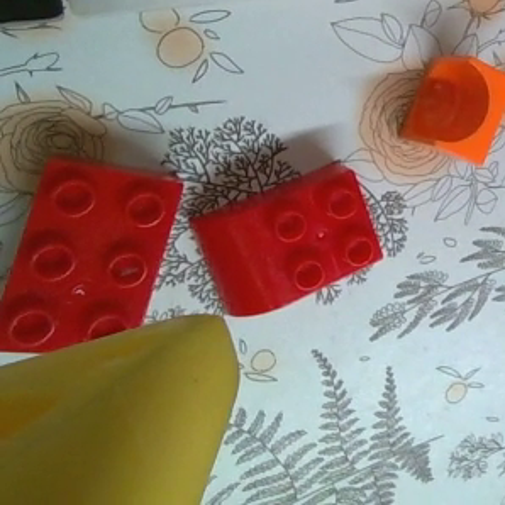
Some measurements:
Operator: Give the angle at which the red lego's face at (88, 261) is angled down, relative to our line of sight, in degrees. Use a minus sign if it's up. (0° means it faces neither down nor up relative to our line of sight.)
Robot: 14
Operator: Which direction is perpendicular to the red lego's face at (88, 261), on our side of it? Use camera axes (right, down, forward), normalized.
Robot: x=0.18, y=0.23, z=-0.96
